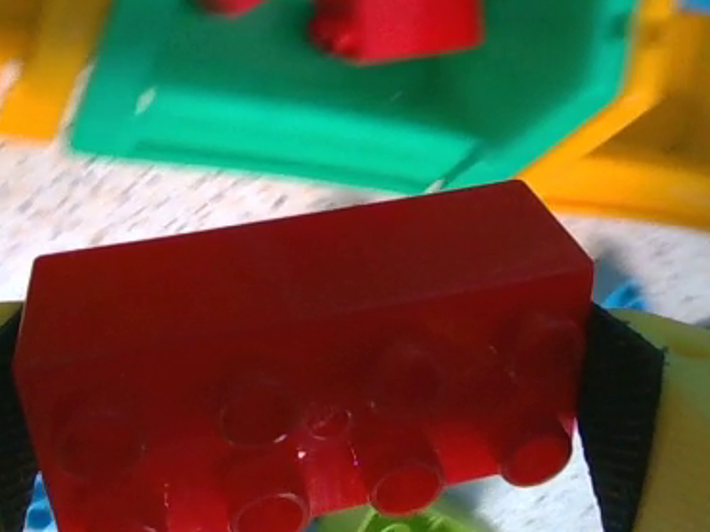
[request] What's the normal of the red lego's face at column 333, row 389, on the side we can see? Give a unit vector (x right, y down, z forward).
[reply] [0.24, 0.54, -0.81]
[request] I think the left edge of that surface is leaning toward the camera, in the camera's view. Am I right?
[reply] yes
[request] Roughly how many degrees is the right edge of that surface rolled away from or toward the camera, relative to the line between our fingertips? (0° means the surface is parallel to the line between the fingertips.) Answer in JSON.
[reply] {"direction": "away", "degrees": 11}
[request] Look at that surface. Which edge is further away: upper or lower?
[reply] lower
